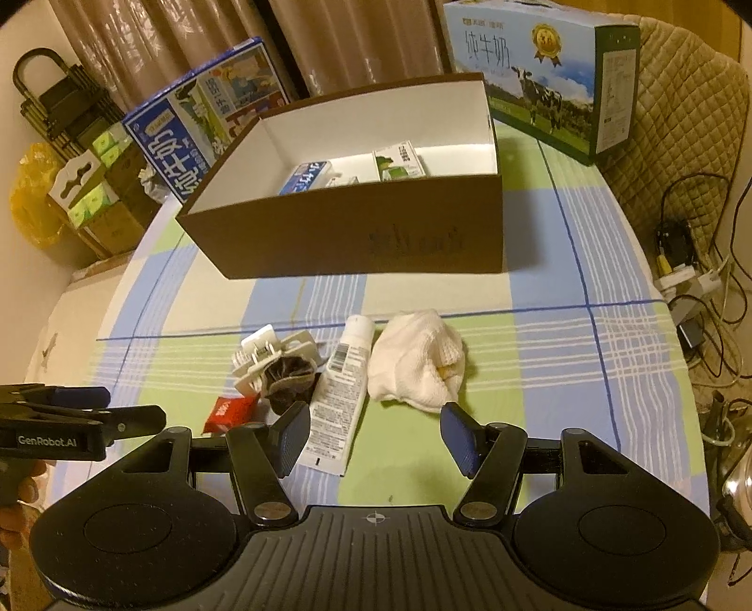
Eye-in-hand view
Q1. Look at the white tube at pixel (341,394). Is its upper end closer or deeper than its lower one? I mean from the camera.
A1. Deeper

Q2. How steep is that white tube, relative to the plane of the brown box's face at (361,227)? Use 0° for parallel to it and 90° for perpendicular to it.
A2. 86°

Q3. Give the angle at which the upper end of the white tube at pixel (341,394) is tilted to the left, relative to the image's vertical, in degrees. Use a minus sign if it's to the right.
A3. -13

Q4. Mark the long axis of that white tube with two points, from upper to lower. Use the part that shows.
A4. (360,315) and (324,471)

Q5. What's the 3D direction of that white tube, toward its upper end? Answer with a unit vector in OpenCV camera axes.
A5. [0.20, -0.87, 0.44]

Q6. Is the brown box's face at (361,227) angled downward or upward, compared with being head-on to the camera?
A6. Downward

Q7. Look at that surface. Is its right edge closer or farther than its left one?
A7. Closer

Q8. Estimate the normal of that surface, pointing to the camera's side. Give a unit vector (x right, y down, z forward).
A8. [-0.18, 0.84, -0.51]

